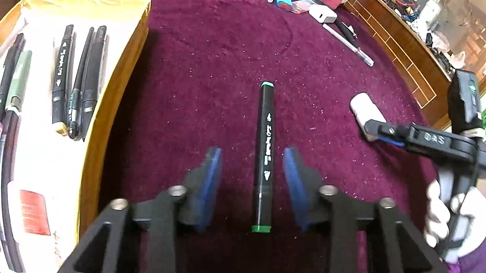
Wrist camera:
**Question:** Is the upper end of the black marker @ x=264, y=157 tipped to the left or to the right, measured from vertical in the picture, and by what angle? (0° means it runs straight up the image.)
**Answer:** 3° right.

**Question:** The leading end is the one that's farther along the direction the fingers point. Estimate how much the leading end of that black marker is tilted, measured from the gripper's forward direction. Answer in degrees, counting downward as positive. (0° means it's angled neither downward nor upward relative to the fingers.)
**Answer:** -34

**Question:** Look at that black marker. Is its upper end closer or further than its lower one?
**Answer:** Further.

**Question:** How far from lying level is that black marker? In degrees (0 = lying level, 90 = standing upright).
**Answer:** 1°.

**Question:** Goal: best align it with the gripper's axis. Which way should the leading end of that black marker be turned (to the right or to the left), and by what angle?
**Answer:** Turn it 5° left.

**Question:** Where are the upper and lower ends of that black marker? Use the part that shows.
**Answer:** x=267, y=81 and x=260, y=232

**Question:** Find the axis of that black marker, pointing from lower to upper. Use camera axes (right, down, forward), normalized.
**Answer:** x=0.10, y=-0.85, z=0.51

